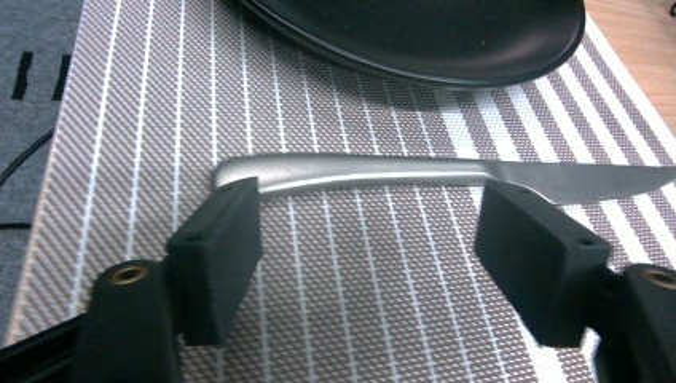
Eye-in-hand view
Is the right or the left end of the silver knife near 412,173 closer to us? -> The left end
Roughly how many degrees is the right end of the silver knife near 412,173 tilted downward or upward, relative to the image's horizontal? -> 2 degrees downward
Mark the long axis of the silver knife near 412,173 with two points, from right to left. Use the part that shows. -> 675,181 and 211,167
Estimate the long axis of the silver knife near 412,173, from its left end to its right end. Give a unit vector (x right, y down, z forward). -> (0.97, 0.02, 0.24)
